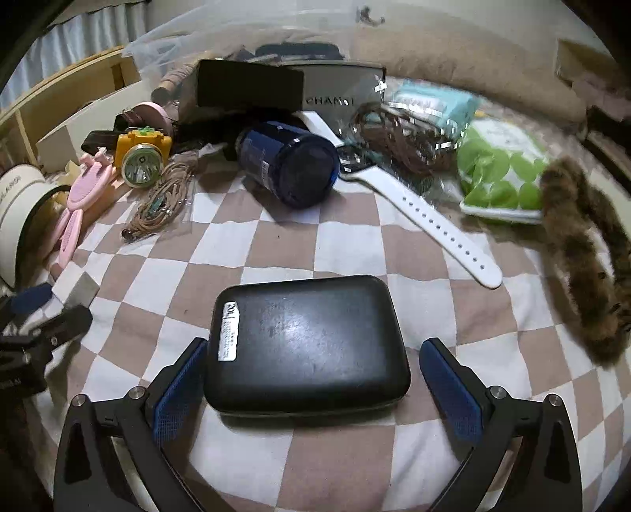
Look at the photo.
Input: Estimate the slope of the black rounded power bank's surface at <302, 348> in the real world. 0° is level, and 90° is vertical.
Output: 0°.
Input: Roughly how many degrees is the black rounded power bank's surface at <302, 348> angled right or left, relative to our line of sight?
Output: Left by 5°.
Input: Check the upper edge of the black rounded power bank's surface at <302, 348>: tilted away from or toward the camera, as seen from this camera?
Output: Away.
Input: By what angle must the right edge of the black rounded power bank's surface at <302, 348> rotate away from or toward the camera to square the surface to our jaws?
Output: Turn it away from the camera by 2°.
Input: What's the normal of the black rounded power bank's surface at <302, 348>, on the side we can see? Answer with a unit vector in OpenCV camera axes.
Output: x=-0.04, y=-0.66, z=-0.75
